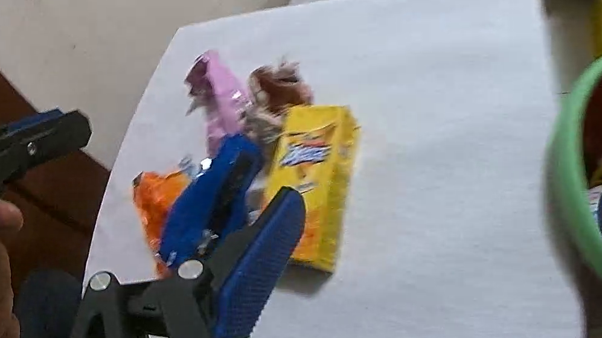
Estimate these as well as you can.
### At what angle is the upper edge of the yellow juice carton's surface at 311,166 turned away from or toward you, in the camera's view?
away by 29°

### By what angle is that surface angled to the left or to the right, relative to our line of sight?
left by 28°

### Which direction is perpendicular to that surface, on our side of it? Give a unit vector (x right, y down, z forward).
(-0.44, -0.44, -0.78)

